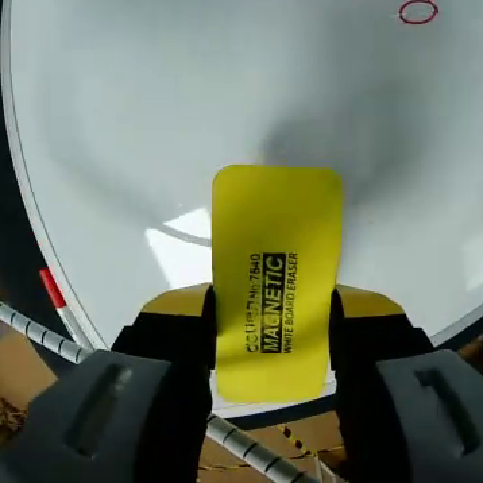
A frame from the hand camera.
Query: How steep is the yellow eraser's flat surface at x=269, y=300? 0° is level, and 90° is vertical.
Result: 6°.
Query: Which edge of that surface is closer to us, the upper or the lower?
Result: The upper edge.
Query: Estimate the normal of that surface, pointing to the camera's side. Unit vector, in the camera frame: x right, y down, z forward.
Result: (-0.05, 0.22, -0.97)
